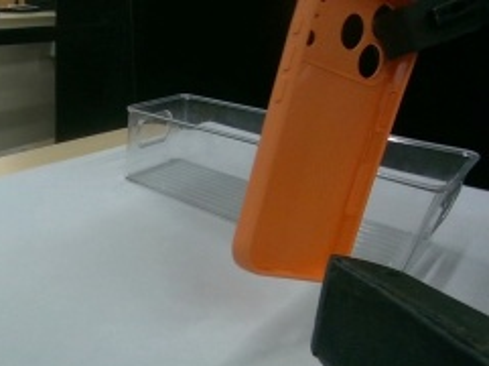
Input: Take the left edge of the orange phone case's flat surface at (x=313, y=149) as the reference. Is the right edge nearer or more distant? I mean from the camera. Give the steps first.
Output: Normal (right, down, forward): (0.59, 0.14, -0.79)
Result: more distant
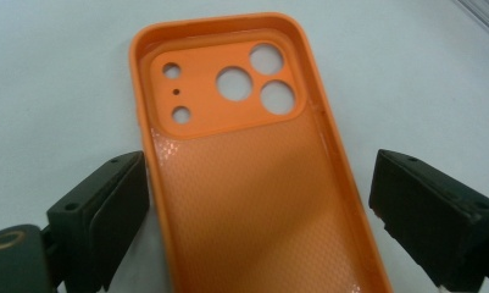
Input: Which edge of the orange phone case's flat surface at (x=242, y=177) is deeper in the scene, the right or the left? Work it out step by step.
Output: Normal (right, down, forward): (0.20, -0.27, -0.94)
Result: right
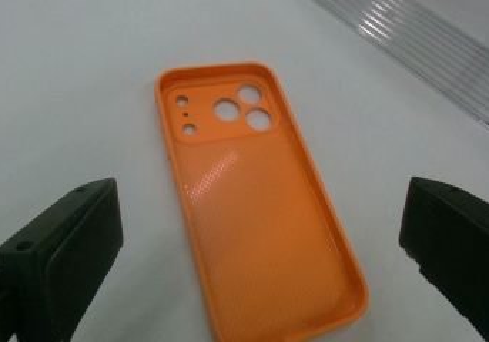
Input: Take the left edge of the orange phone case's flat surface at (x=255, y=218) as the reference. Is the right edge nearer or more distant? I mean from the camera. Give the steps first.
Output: Normal (right, down, forward): (0.22, -0.47, -0.86)
Result: more distant
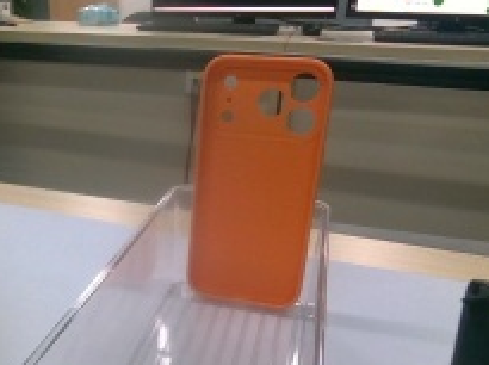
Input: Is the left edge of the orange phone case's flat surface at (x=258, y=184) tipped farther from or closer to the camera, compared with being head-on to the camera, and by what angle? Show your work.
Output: Normal (right, down, forward): (-0.10, 0.15, -0.98)
Result: farther by 4 degrees
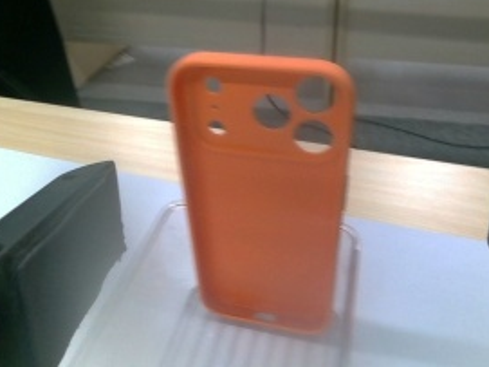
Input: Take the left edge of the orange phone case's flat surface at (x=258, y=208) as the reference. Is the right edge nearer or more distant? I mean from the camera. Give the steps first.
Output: Normal (right, down, forward): (-0.26, 0.56, -0.79)
Result: nearer
